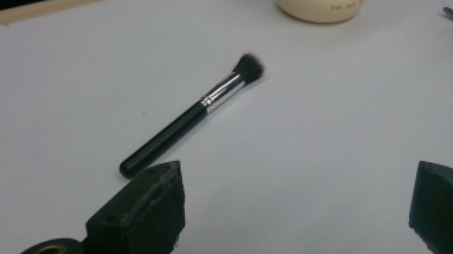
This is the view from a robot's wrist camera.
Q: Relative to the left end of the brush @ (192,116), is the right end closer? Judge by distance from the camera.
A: no
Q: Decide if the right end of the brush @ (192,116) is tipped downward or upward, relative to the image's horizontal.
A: up
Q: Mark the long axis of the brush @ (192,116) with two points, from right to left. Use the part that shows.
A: (259,61) and (122,175)
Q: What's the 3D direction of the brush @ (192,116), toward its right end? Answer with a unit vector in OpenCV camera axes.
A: (0.60, -0.57, 0.56)
